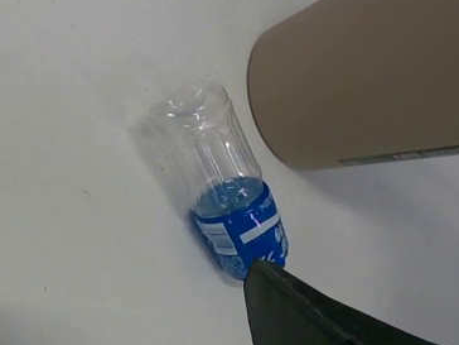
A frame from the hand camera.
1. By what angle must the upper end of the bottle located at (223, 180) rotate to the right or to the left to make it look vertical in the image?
Turn it right by 21 degrees.
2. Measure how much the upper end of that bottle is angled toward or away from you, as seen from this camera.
Toward by 20 degrees.
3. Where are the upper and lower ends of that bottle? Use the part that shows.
(186, 87) and (259, 274)
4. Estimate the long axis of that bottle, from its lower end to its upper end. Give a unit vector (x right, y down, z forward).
x=-0.34, y=-0.89, z=-0.32
